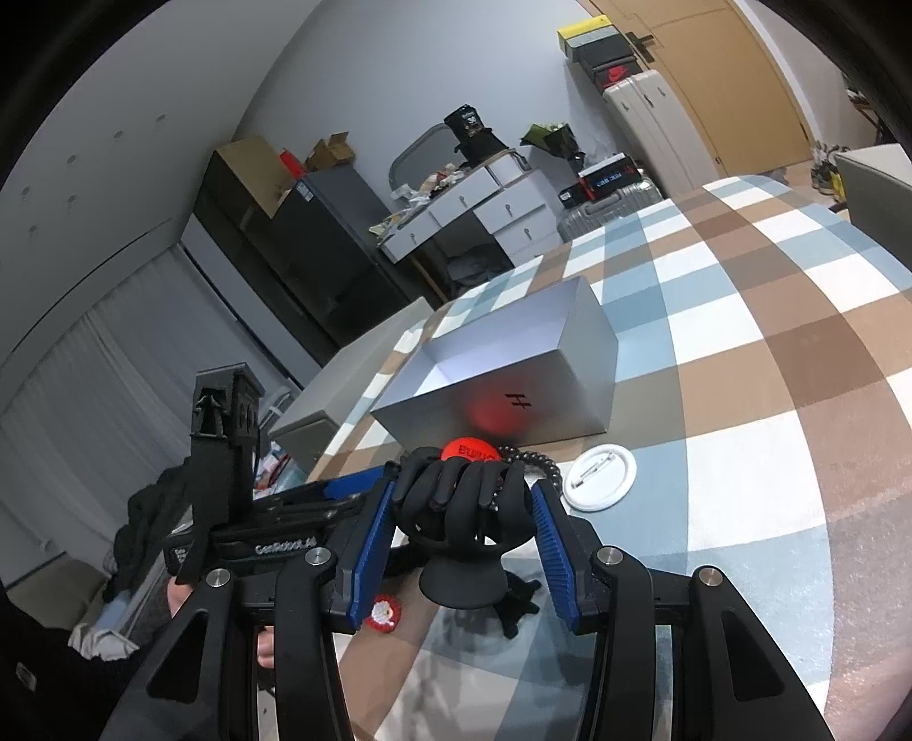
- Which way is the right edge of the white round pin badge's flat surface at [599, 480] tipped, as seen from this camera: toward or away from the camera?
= toward the camera
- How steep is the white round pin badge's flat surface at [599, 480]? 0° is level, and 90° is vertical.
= 1°
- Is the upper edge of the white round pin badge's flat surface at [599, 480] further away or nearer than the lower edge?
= further away
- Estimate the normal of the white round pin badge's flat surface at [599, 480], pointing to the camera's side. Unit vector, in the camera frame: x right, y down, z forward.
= [-0.60, -0.72, -0.35]
